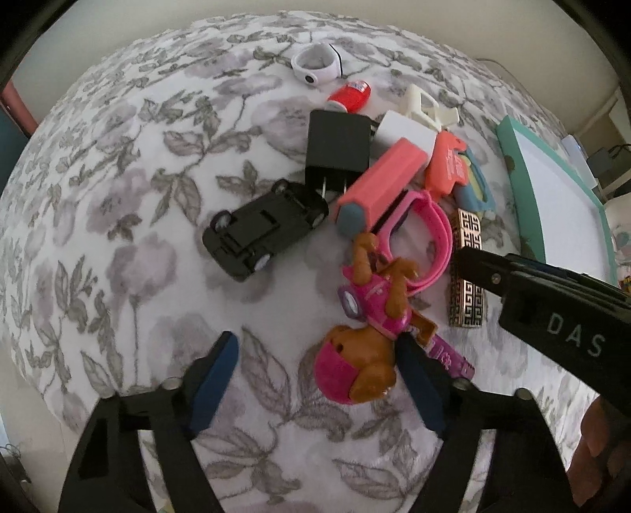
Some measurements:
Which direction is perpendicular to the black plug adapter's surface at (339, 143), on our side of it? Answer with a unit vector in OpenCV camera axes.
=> x=0.03, y=-0.21, z=-0.98
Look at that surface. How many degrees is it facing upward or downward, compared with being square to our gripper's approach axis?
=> up by 24°
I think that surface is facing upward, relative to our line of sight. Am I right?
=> yep
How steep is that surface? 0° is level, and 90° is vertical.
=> 5°
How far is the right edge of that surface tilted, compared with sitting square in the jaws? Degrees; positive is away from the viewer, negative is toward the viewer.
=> 1
